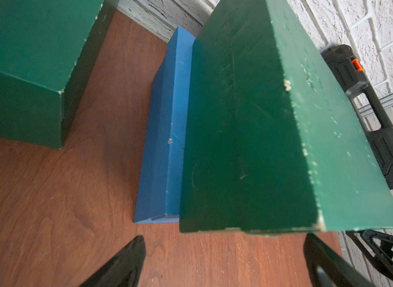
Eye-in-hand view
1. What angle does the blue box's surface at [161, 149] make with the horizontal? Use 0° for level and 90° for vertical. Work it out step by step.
Normal (right, down, forward): (-0.86, -0.21, -0.46)
Up: (0.50, -0.35, -0.79)
Result: 90 deg
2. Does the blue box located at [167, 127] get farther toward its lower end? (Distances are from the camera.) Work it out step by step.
Ends: lower [156, 222]; upper [180, 26]
Axis, upper to lower (right, down, forward): (-0.05, 0.93, -0.37)
Result: no
